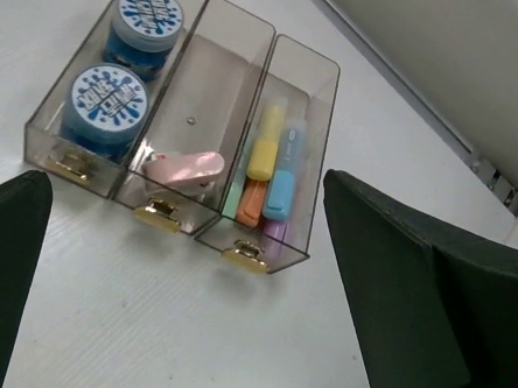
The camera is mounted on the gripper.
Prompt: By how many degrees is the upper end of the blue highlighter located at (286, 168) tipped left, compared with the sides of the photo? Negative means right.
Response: -12

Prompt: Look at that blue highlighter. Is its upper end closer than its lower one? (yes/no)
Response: no

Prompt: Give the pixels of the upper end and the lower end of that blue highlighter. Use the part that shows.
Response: (297, 117) and (274, 220)

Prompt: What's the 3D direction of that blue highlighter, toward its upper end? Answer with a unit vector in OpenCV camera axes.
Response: [0.21, -0.80, 0.57]

